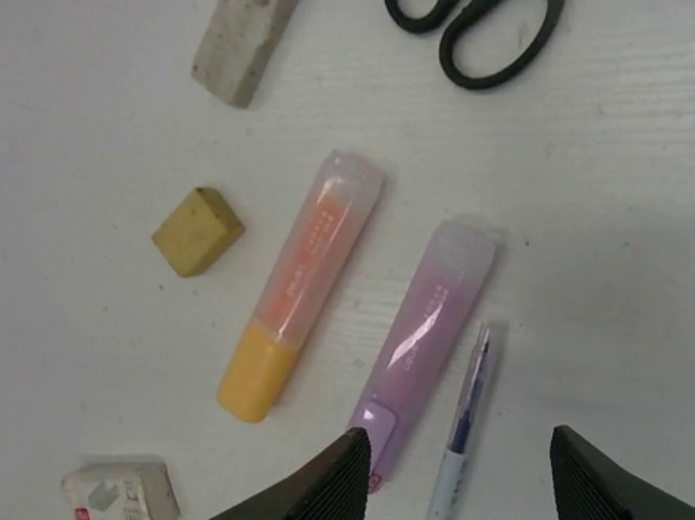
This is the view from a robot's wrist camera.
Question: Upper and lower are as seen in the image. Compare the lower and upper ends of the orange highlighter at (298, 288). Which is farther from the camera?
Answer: the lower end

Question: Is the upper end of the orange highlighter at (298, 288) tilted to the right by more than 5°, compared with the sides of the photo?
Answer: yep

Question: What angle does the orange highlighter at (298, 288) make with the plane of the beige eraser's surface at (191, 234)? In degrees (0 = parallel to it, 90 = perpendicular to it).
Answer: 5°

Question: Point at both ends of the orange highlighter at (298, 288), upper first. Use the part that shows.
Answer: (361, 159) and (236, 418)

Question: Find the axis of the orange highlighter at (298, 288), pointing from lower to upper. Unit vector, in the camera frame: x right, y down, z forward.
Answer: [0.44, -0.86, -0.24]

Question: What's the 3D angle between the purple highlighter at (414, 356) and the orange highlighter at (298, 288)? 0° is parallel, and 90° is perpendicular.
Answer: 6°

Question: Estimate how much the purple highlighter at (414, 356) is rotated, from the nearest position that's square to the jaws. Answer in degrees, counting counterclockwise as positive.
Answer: -27

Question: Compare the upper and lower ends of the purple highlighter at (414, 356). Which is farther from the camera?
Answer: the lower end

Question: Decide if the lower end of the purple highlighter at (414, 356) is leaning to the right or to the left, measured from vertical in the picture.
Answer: to the left

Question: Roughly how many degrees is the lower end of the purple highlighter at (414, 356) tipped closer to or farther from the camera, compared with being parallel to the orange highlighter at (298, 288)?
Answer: 1° closer to the camera

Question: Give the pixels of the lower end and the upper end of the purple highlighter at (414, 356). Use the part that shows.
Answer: (358, 486) and (470, 227)

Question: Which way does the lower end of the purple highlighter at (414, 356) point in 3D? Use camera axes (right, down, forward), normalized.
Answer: [-0.35, 0.91, 0.21]

